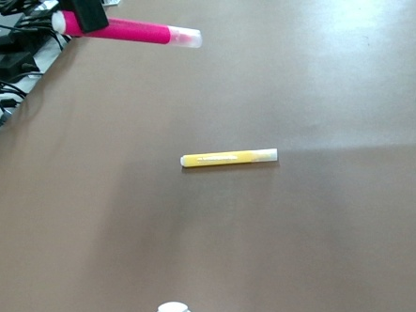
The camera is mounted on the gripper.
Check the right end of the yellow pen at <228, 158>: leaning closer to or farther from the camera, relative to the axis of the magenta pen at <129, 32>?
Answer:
Closer.
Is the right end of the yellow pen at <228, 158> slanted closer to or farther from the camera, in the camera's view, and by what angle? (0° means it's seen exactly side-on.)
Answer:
Closer by 3°.
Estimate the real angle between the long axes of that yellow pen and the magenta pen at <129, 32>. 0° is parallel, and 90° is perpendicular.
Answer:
44°.
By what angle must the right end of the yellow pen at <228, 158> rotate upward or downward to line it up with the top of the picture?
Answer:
Turn it down by 4°.
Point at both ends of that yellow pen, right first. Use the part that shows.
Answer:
<277, 154> and <180, 161>
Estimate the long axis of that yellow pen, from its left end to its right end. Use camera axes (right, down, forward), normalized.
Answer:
(0.99, -0.07, -0.11)
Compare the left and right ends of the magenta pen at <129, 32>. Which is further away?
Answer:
Right.
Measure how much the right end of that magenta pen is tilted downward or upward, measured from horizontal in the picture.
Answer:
Down by 4°.
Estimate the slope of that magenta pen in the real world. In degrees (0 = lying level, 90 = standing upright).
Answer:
22°.
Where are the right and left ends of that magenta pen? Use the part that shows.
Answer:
<202, 37> and <52, 26>
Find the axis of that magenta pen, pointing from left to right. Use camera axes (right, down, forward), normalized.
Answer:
(0.79, -0.12, 0.60)
